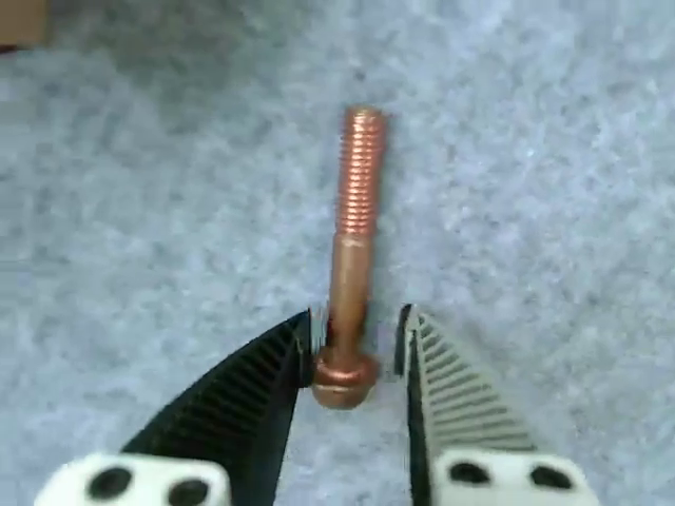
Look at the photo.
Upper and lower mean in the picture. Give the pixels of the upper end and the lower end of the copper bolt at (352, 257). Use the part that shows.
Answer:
(366, 106) and (338, 408)
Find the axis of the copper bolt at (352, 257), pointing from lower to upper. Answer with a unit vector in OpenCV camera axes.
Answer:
(0.07, -0.91, -0.40)
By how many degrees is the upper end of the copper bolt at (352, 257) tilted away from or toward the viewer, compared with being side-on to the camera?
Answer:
Toward the viewer by 26 degrees.
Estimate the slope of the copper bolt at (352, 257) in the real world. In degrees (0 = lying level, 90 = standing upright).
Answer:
3 degrees.
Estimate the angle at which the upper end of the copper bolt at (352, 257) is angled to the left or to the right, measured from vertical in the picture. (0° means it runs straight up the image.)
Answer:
To the right by 5 degrees.
